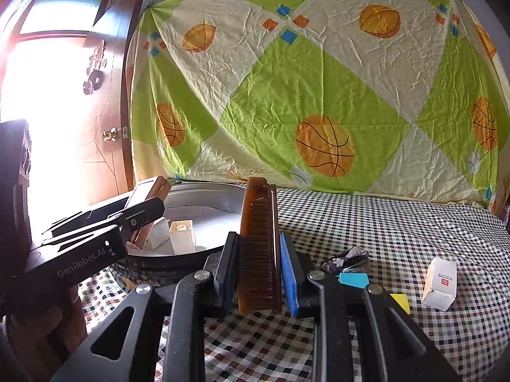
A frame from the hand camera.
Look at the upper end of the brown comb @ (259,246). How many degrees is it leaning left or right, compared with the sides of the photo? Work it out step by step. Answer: Ends: upper (259,177); lower (259,315)
Result: 0 degrees
